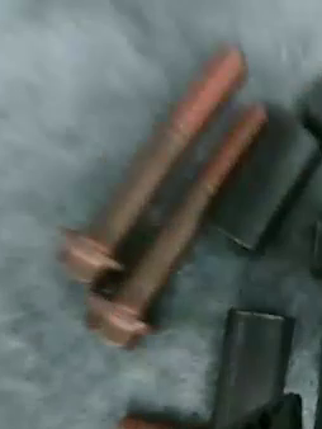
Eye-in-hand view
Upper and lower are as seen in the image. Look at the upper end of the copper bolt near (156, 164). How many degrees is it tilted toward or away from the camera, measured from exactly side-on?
4° away from the camera

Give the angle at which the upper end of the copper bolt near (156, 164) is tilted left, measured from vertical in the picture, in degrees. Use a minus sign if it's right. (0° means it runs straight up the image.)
-36

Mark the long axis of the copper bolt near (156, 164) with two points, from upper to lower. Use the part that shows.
(239, 50) and (72, 277)

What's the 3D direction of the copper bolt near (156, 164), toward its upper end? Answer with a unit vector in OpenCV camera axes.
(0.58, -0.82, 0.00)

